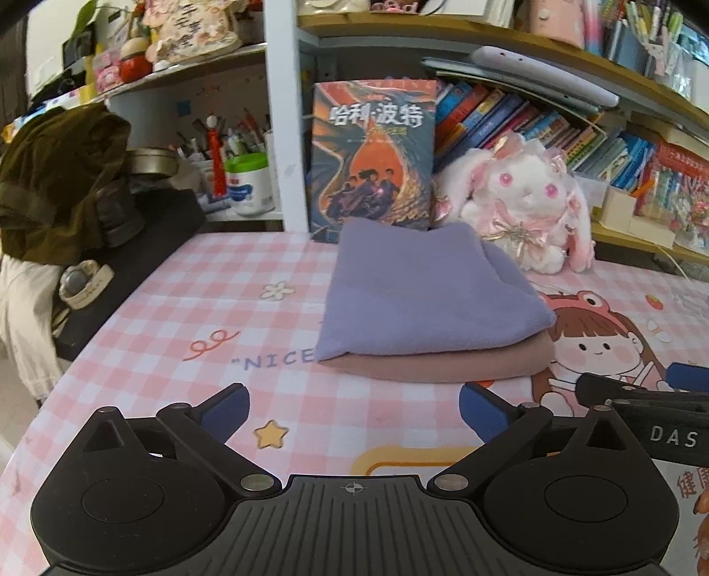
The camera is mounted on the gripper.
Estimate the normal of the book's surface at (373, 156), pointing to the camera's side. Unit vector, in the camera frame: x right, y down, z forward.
(-0.34, 0.31, -0.89)
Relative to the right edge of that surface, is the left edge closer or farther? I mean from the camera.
Farther
